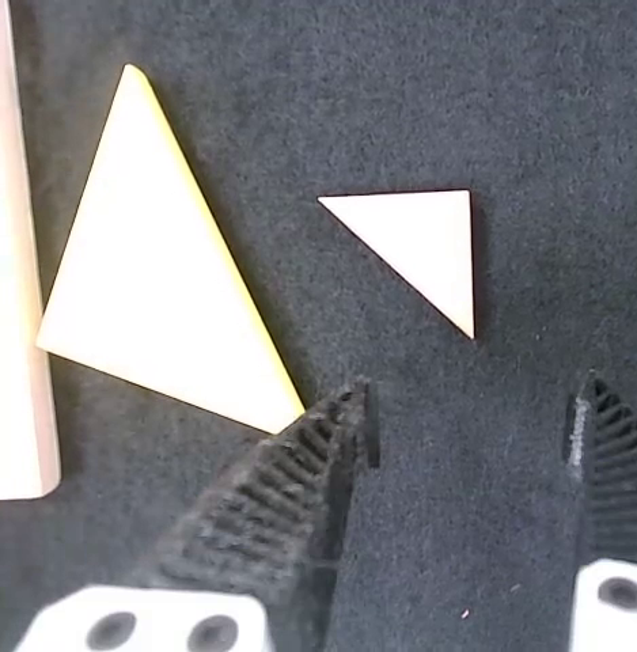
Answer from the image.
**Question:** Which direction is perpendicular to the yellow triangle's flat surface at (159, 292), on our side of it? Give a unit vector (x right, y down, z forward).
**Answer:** [-0.20, 0.11, -0.97]

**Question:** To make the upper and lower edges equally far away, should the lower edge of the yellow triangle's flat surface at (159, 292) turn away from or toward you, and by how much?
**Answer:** turn it toward me by 4°

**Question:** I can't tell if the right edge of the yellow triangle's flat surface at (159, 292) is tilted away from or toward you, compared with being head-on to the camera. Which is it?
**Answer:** toward me

